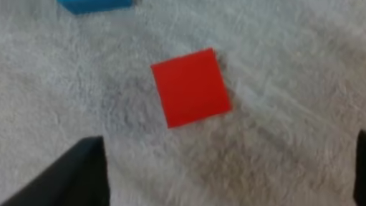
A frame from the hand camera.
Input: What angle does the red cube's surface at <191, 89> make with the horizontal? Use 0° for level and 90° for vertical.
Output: 4°.
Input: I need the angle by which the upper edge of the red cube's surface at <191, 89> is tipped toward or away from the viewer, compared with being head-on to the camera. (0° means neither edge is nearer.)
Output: Toward by 3°.
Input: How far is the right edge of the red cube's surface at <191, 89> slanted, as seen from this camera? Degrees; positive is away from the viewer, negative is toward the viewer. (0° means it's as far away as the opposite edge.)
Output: 2
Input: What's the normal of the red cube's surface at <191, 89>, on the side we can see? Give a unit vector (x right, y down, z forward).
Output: [0.02, 0.08, -1.00]
